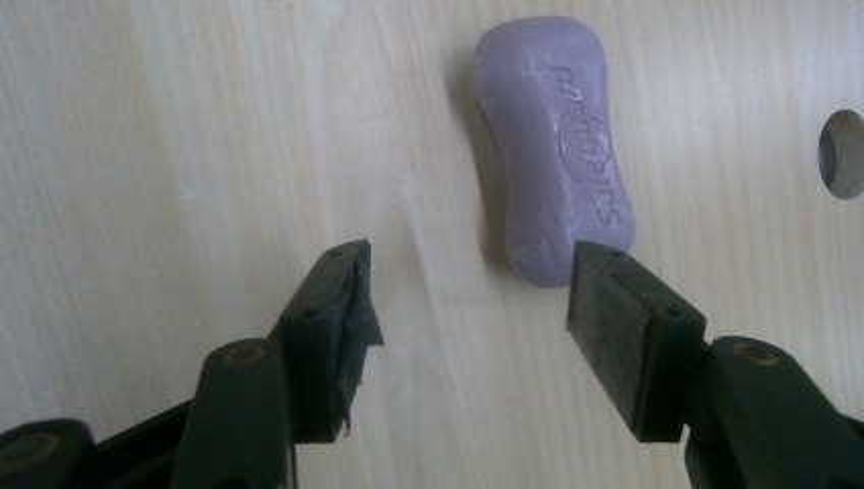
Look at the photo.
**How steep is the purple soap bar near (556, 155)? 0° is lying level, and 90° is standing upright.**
3°

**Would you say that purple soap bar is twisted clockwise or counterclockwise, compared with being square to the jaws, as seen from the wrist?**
counterclockwise

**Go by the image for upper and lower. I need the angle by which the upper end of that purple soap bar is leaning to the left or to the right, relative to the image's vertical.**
9° to the left

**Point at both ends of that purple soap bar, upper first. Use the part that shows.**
(534, 15) and (575, 284)

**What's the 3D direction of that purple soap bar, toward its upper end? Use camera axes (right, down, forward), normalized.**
x=-0.17, y=-0.98, z=-0.07

